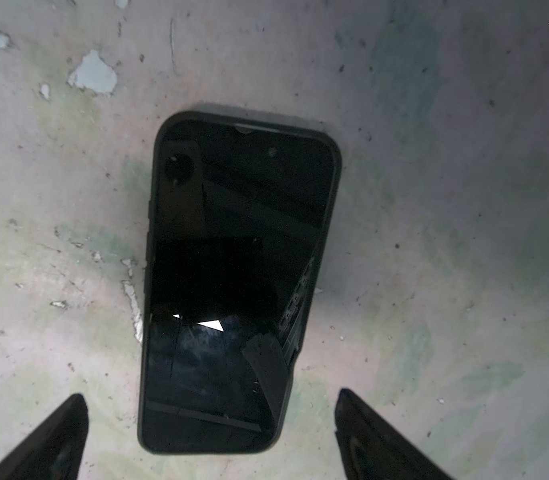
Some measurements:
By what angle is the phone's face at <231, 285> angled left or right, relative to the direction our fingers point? 5 deg right.
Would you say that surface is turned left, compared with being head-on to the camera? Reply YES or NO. NO
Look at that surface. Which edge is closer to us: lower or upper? Upper.
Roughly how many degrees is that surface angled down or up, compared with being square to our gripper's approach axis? 11 deg up.
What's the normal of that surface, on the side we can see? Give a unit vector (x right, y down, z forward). [0.33, 0.23, -0.92]
